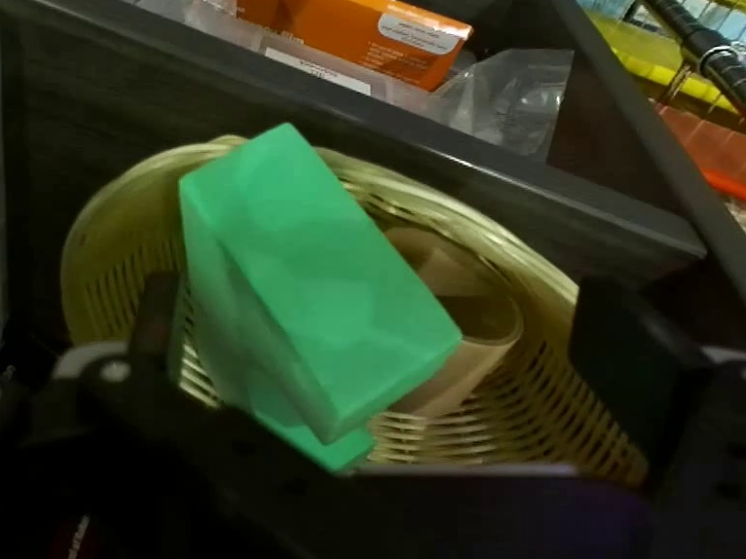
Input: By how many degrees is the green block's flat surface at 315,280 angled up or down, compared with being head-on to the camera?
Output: up by 25 deg
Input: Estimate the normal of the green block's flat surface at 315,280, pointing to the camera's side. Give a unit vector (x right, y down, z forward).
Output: x=0.14, y=-0.43, z=-0.89
